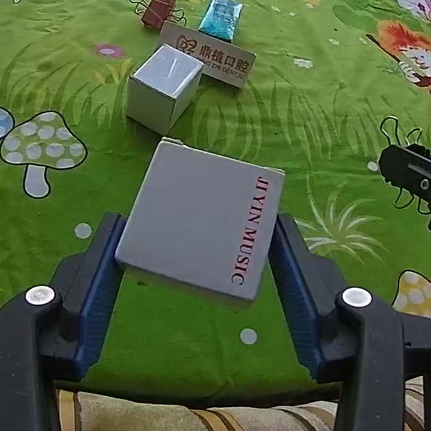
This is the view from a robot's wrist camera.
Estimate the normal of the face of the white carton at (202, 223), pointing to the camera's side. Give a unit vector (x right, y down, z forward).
(0.08, -0.34, -0.94)
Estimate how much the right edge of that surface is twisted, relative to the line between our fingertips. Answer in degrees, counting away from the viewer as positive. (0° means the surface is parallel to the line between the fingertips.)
1
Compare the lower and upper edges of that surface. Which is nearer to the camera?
Lower.
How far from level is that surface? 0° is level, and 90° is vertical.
13 degrees.
